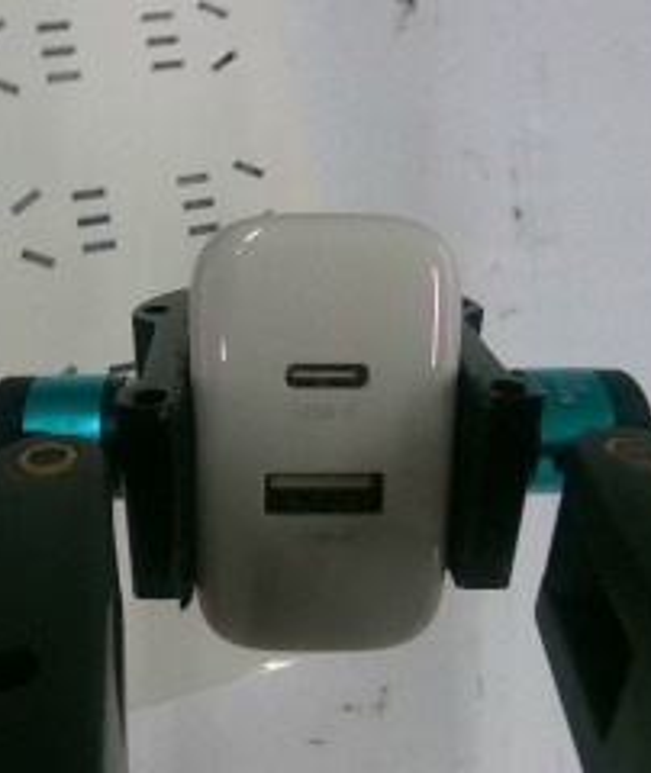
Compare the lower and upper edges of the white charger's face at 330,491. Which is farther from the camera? Lower
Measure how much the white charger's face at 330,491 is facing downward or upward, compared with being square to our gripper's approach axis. Up by 9 degrees
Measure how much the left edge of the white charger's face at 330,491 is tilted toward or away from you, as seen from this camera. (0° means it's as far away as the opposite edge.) Toward by 5 degrees
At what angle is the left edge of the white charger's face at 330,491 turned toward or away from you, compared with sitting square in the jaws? Away by 2 degrees
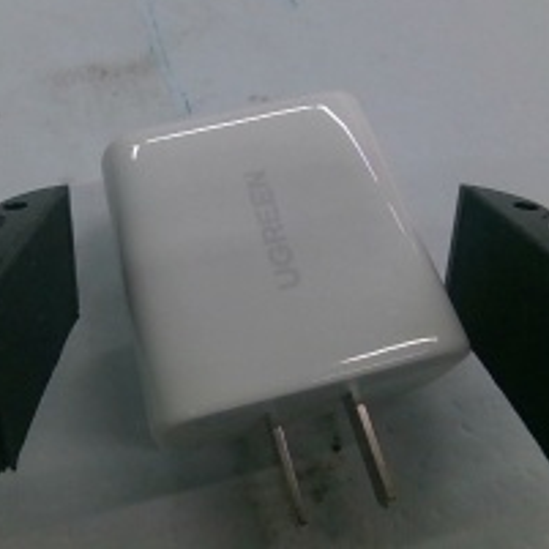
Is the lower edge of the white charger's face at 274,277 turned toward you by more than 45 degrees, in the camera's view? Nope
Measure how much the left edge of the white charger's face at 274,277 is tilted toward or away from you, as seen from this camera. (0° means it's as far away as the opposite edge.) Toward by 4 degrees
